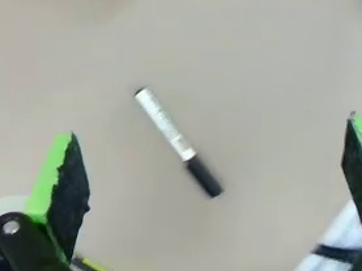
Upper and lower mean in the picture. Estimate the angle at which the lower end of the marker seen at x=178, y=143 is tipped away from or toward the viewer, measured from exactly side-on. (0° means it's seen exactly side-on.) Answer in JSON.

{"direction": "away", "degrees": 4}

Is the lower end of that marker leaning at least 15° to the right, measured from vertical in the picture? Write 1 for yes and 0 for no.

1

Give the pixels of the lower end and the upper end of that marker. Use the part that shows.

x=217, y=195 and x=139, y=90

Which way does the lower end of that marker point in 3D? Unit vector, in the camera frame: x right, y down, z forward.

[0.59, 0.81, 0.06]

